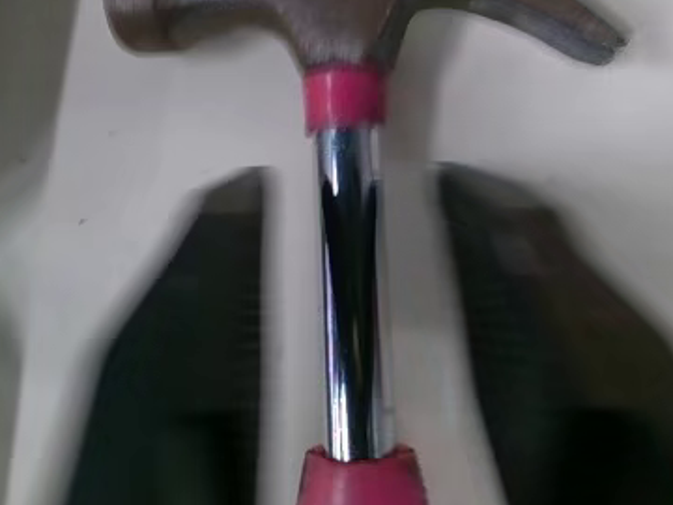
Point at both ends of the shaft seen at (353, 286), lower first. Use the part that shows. (359, 460) and (348, 126)
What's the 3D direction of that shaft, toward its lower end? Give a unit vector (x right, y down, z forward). x=0.03, y=1.00, z=0.04
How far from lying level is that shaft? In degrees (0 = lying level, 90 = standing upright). 0°
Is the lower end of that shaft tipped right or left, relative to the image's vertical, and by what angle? right by 2°
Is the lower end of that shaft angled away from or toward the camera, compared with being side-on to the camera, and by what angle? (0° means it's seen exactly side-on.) away by 5°
